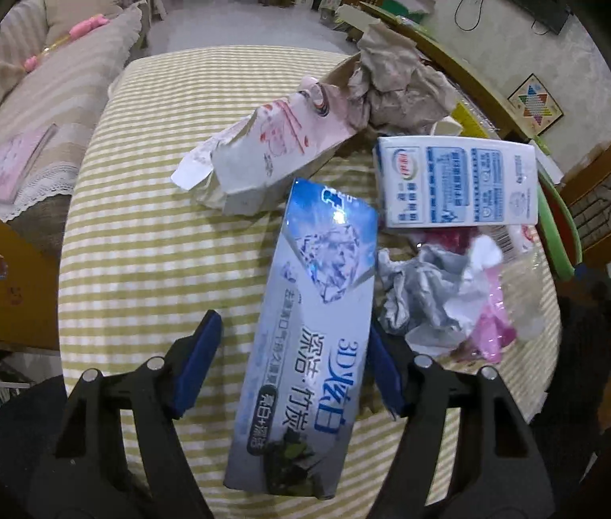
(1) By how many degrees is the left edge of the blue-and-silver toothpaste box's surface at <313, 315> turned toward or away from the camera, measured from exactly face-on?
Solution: 18° toward the camera.
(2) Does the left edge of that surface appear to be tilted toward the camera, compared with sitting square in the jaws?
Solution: Yep.
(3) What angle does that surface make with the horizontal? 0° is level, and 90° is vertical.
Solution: 3°.
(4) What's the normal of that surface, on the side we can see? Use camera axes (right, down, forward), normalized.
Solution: (0.27, -0.30, -0.91)
